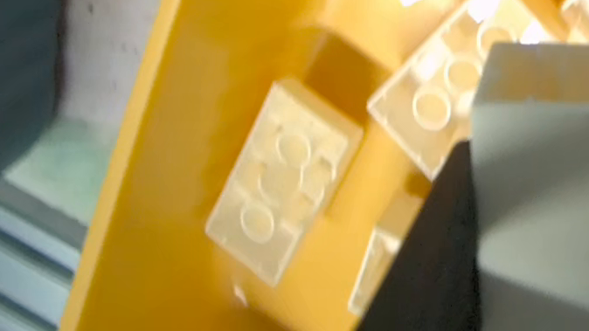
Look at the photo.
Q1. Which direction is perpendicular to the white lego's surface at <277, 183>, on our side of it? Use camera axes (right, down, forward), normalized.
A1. [-0.39, 0.55, -0.74]

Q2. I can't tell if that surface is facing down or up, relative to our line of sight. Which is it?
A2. Down

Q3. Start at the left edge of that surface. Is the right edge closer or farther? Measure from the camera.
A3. Closer

